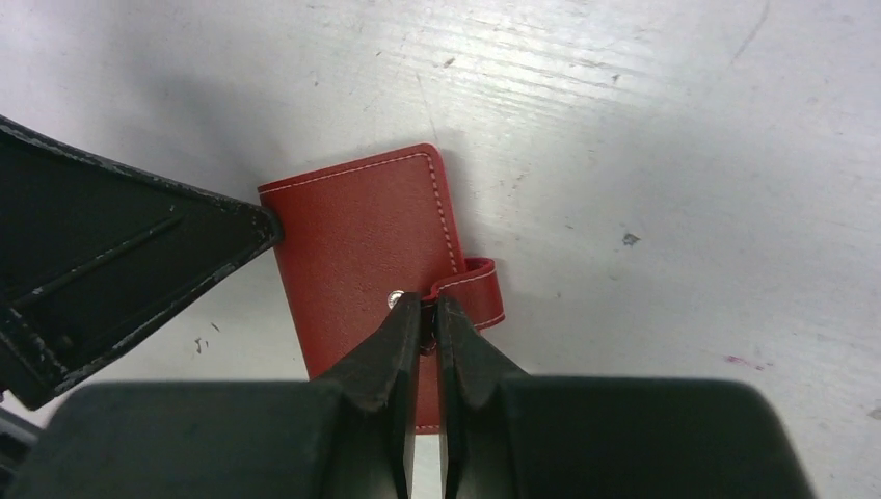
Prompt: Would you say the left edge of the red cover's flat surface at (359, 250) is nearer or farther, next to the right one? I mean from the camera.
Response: Farther.

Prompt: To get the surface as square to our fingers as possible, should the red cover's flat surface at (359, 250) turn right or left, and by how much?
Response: Turn it right by 19°.

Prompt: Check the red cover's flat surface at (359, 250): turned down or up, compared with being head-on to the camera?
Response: Down.

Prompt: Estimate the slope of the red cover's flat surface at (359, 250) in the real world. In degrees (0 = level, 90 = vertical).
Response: 3°.

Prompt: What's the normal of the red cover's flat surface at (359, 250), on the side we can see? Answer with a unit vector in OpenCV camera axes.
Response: x=-0.26, y=0.28, z=-0.92

